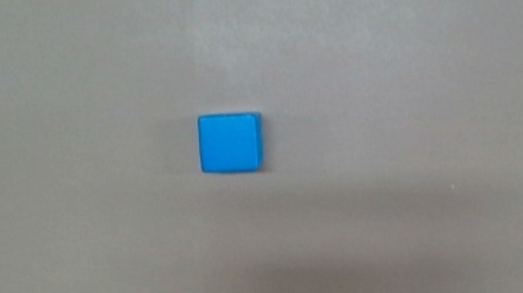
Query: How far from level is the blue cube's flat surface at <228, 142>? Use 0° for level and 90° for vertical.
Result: 2°.
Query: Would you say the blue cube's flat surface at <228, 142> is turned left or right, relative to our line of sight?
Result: Left.
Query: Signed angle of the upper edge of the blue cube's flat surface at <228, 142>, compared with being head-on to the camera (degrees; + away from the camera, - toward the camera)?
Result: -4
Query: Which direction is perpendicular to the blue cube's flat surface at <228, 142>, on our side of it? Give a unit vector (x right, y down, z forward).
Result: x=-0.13, y=0.07, z=-0.99
